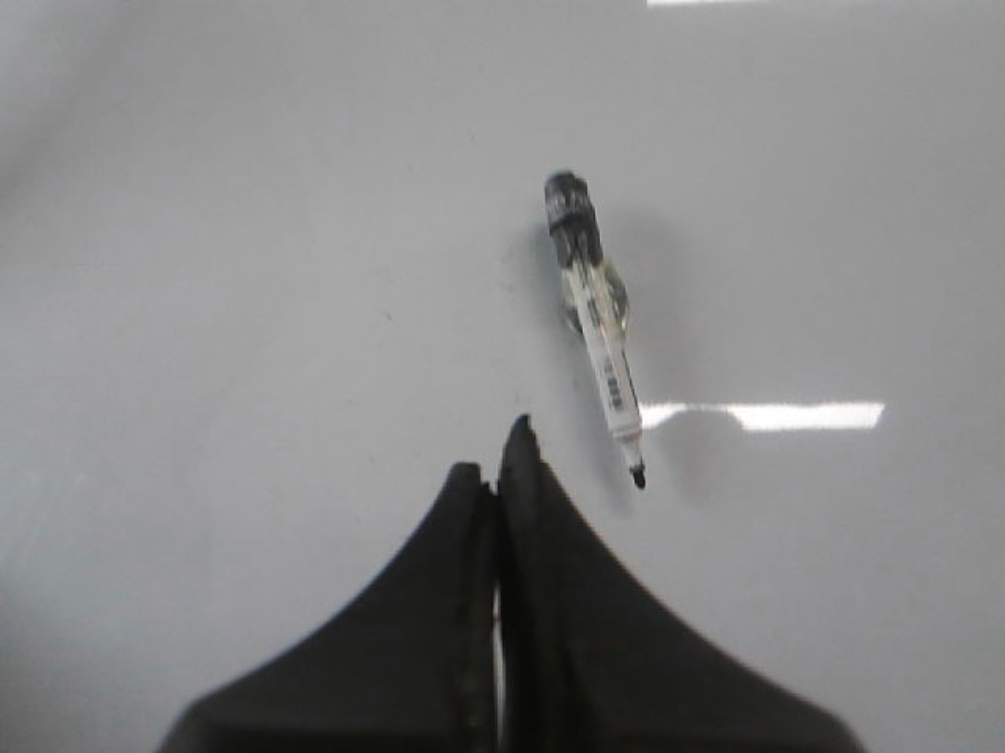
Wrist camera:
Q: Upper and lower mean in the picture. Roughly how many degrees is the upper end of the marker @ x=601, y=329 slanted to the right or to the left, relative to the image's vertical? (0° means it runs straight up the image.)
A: Left by 15°
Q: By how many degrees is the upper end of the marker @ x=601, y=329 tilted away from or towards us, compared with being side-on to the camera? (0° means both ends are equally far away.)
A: Away by 5°
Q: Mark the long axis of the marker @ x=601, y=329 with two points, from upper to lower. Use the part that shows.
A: x=559, y=173 and x=644, y=487
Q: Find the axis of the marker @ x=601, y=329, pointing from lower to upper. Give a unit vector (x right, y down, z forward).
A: (-0.25, -0.97, 0.06)
